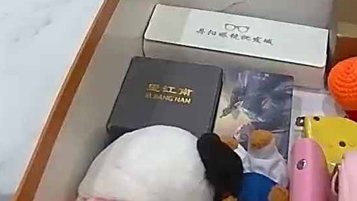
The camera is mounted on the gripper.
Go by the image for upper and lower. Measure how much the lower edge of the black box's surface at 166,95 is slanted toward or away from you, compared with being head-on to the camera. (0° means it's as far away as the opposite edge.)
Toward me by 42 degrees
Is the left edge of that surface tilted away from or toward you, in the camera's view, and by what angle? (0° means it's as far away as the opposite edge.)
Away from me by 4 degrees
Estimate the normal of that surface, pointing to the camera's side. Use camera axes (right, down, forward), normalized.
[-0.03, -0.67, -0.74]
